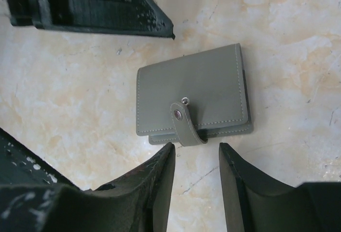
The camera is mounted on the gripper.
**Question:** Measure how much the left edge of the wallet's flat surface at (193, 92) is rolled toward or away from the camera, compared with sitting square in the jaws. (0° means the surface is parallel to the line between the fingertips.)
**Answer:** away by 18 degrees

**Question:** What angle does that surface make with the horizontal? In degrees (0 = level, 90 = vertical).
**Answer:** 3 degrees

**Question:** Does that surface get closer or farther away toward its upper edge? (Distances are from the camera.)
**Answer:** farther away

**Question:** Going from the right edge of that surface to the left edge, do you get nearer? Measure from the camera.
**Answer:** no

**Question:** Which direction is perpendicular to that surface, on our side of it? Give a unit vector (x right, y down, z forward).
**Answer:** x=-0.44, y=-0.13, z=-0.89

